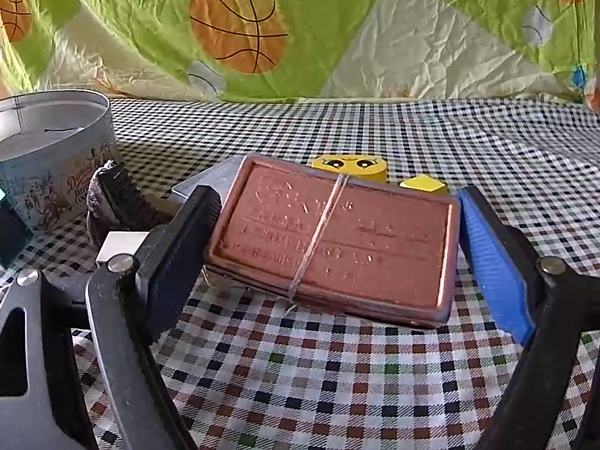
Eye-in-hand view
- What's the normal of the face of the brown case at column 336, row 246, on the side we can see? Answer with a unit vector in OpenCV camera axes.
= x=-0.08, y=-0.39, z=-0.92
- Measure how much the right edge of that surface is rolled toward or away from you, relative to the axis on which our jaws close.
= 0°
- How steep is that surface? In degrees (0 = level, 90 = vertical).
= 32°
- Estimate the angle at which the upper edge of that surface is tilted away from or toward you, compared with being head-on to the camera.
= 19° away from me
